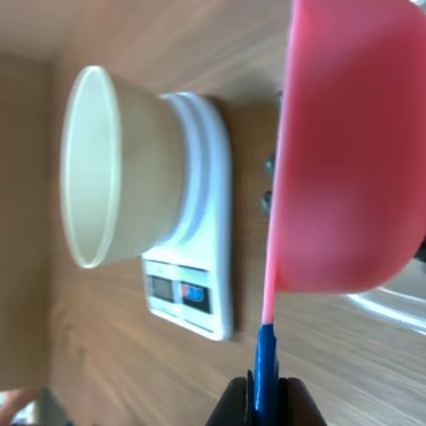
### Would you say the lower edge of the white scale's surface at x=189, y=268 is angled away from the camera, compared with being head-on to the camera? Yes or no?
Yes.

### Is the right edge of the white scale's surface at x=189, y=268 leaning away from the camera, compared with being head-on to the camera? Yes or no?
No.

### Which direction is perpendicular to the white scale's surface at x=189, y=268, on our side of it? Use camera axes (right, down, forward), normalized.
(-0.86, 0.09, -0.50)

